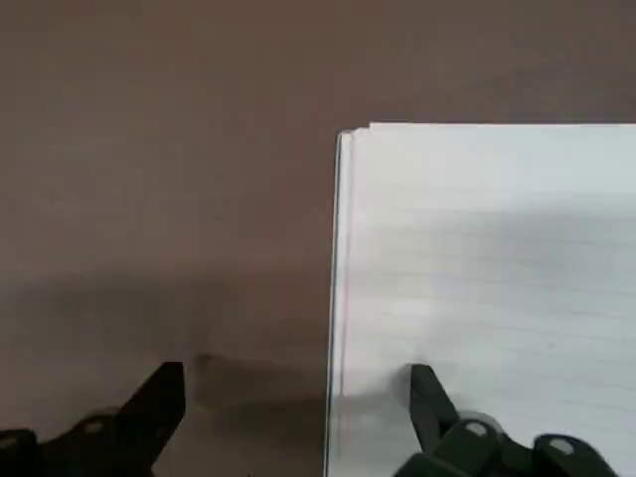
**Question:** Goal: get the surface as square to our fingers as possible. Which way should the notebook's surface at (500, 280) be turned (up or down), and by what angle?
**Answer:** turn it down by 5°

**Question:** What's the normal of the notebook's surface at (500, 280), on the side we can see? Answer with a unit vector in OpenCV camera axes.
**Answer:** [-0.12, 0.03, -0.99]

